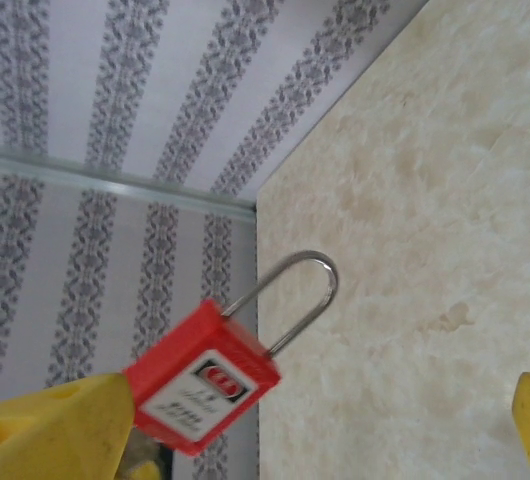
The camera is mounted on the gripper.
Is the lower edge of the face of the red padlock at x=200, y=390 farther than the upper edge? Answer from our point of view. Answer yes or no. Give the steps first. Normal (right, down, forward): [0.28, 0.30, -0.91]
Result: Yes
